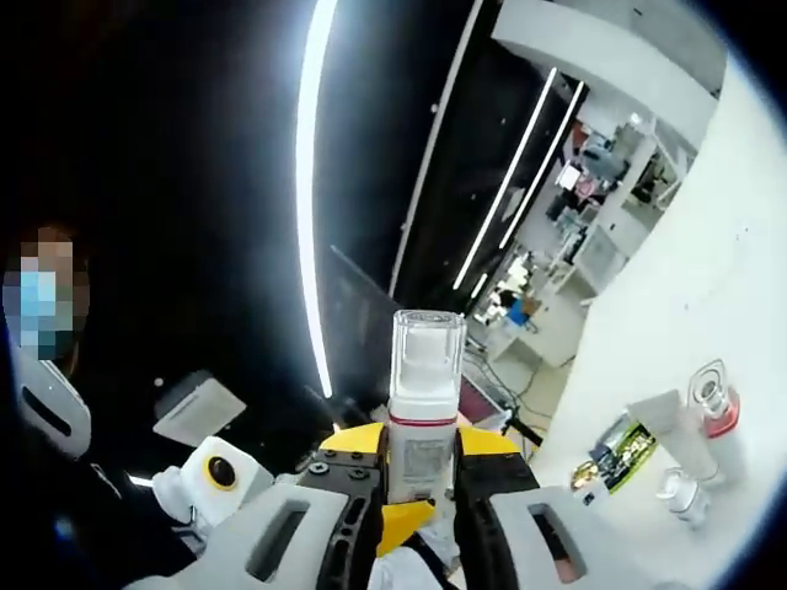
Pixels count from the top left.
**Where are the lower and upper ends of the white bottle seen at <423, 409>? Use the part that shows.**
<416, 505> and <428, 311>

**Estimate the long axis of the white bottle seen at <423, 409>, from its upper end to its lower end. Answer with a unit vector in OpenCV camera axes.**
(-0.03, 1.00, 0.07)

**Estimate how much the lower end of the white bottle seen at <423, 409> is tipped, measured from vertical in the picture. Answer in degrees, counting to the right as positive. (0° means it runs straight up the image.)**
-4

